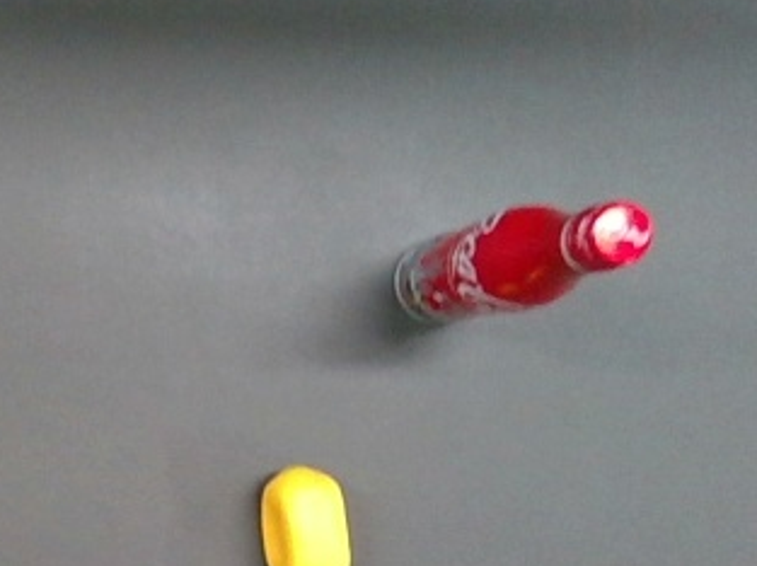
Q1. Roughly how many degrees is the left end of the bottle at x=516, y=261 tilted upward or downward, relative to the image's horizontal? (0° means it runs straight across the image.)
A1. 15° down

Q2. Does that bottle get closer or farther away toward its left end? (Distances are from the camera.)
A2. Farther away

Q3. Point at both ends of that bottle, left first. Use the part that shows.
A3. x=396, y=294 and x=652, y=223

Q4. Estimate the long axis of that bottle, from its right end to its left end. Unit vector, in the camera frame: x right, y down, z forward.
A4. (-0.50, 0.15, 0.85)

